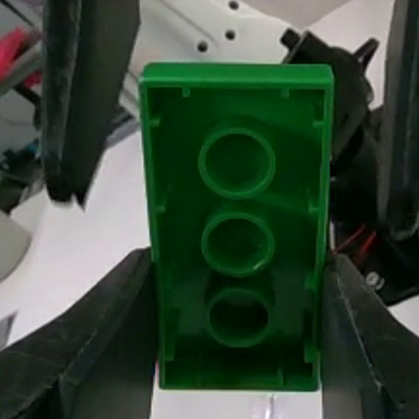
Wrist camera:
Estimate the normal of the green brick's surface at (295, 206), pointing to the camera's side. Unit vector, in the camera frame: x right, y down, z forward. [-0.04, 0.45, -0.89]
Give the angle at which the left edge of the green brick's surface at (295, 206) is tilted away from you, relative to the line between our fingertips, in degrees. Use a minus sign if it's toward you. -2
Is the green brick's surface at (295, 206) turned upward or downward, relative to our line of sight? Down.
